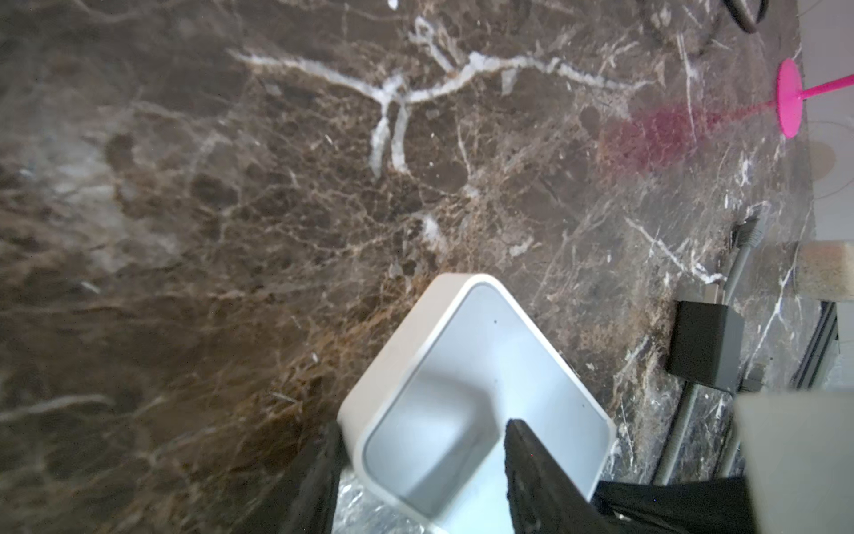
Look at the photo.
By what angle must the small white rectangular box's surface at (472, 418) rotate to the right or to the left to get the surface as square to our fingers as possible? turn it left by 26°
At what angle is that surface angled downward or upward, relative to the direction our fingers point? up by 24°
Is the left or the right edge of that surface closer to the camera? left
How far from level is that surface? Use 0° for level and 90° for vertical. 3°
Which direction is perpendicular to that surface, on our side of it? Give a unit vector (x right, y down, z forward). (0.44, 0.04, -0.90)
